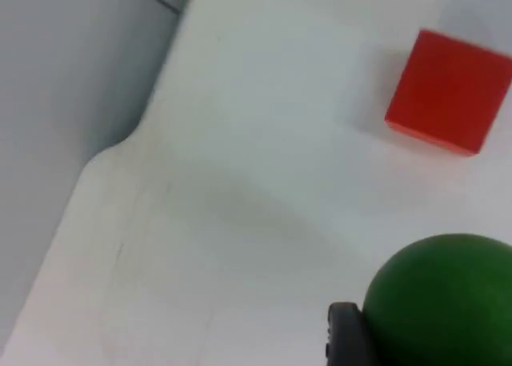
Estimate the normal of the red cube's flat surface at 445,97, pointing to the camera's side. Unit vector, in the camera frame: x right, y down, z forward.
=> [-0.36, 0.12, -0.93]
